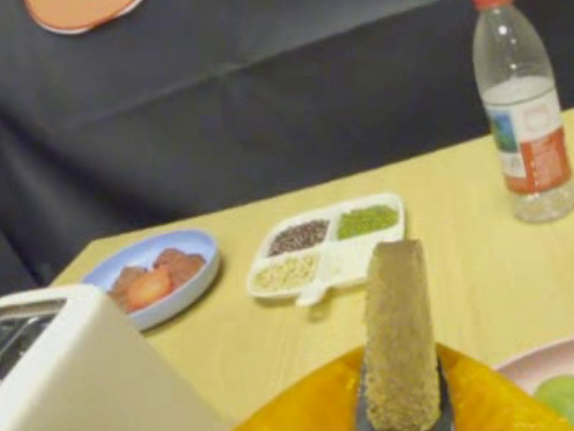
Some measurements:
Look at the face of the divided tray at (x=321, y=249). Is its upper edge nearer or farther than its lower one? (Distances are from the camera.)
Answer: farther
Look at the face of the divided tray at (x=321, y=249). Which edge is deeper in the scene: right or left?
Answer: the left edge
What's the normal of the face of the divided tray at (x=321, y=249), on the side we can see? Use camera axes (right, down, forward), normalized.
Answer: (-0.40, -0.82, -0.40)
